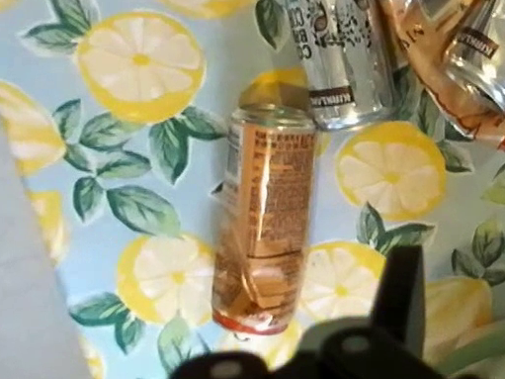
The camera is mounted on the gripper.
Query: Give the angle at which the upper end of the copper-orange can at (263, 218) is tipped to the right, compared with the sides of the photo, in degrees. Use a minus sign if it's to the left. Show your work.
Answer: Ends: upper (275, 105); lower (251, 334)
Result: 6
